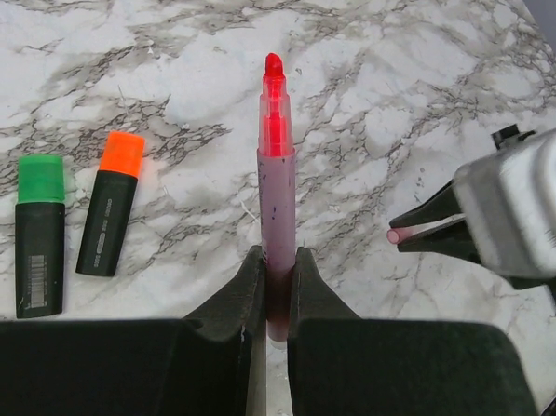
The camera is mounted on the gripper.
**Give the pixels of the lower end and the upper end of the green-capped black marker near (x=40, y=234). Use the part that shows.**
(x=39, y=316) and (x=41, y=154)

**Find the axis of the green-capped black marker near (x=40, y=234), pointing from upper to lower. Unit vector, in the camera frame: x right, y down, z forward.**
[0.12, 0.97, -0.21]

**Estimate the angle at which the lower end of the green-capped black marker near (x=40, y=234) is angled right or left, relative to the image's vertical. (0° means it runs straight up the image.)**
1° left

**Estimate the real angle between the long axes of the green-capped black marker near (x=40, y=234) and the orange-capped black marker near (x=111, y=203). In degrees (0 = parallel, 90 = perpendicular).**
14°

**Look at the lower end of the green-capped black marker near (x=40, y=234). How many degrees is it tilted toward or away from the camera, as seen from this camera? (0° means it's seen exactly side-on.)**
11° toward

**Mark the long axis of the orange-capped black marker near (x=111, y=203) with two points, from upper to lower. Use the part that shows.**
(x=129, y=133) and (x=93, y=275)

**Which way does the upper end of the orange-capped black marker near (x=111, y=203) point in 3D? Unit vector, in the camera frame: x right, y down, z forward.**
[0.12, -0.95, 0.28]

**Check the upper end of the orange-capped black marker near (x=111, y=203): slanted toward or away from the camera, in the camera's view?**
Away

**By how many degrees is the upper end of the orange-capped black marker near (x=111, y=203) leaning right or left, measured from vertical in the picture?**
14° right

